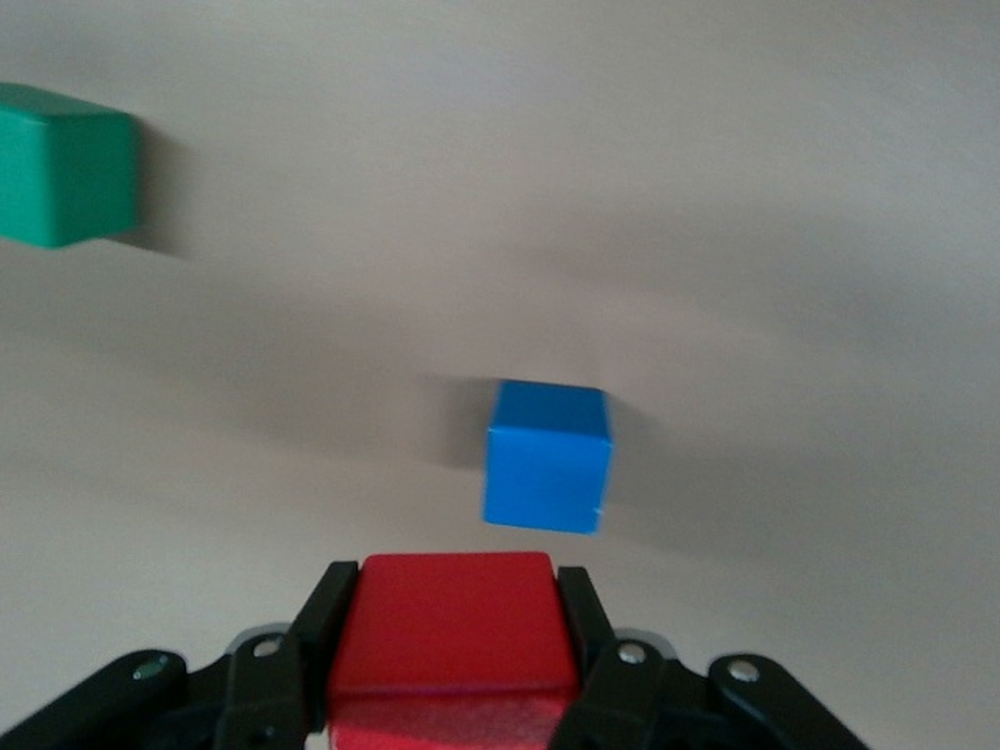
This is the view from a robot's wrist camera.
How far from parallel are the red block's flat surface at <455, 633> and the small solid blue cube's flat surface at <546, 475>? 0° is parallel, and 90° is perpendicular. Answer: 87 degrees
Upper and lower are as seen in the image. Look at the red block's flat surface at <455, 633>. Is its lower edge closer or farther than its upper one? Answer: closer
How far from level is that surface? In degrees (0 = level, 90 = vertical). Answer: 88 degrees
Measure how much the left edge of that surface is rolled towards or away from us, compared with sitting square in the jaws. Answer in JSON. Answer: {"direction": "towards", "degrees": 1}
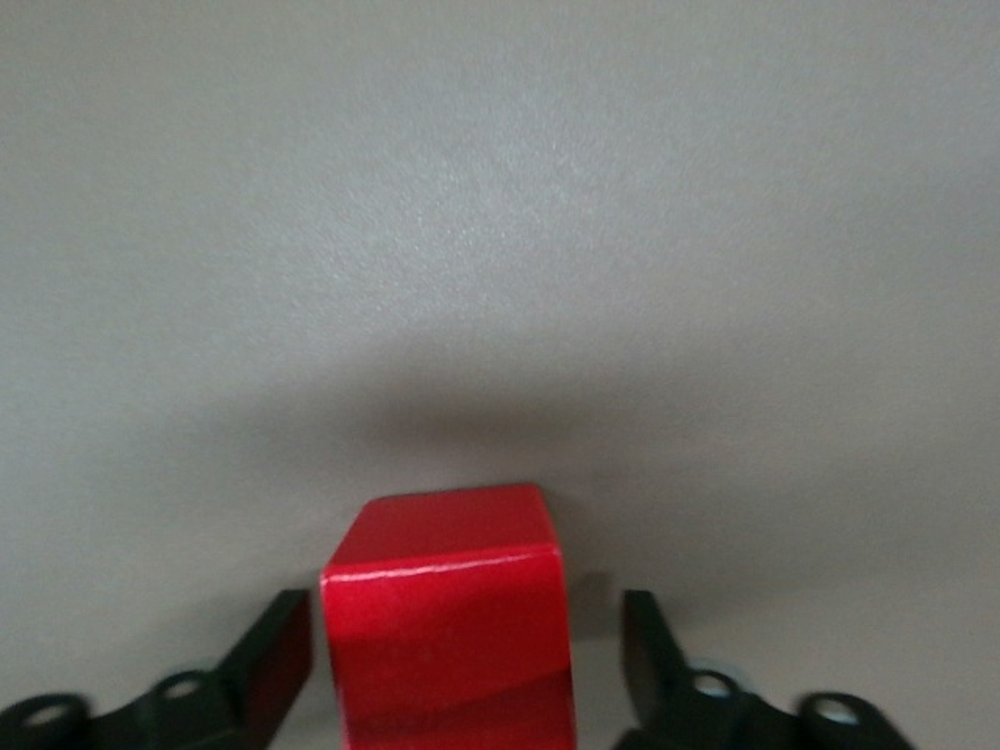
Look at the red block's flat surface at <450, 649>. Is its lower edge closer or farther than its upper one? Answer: farther
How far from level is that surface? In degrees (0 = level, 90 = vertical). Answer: 1 degree
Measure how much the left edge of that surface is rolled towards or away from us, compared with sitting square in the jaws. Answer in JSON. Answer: {"direction": "towards", "degrees": 3}
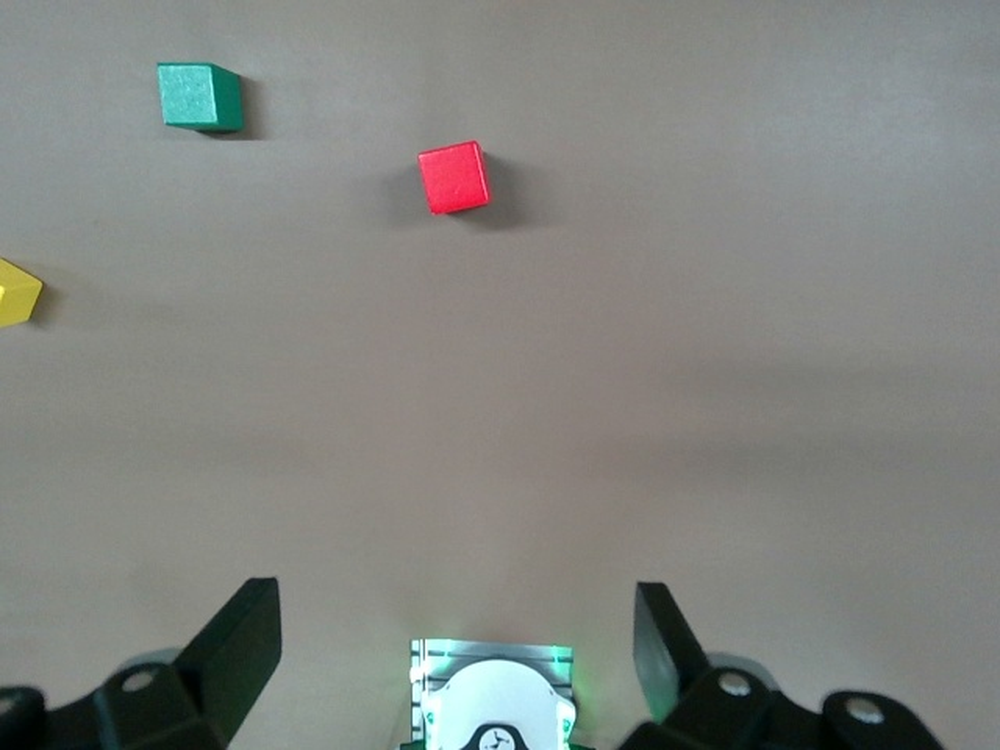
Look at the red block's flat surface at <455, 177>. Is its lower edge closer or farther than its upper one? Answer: farther
